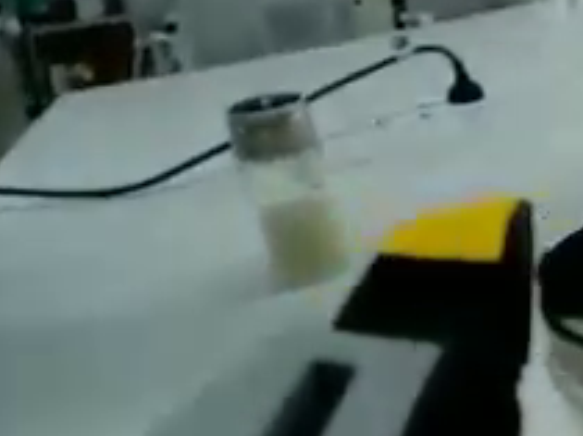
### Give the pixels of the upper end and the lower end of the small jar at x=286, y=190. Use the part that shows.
x=260, y=95 and x=320, y=282

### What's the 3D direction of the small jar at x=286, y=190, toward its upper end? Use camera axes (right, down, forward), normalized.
x=-0.27, y=-0.89, z=-0.37

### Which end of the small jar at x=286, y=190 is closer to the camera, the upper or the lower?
The upper end

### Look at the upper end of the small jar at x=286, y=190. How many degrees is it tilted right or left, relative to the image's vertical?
Left by 18°

